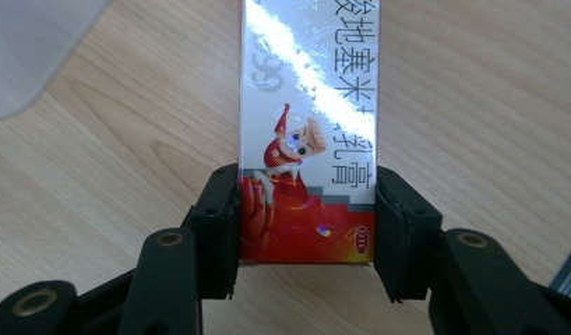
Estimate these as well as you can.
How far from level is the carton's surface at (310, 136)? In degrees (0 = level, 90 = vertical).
4 deg

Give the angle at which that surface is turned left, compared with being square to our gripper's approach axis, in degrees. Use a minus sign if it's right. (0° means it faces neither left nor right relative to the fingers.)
2

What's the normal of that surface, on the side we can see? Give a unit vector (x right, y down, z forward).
[0.01, 0.00, -1.00]

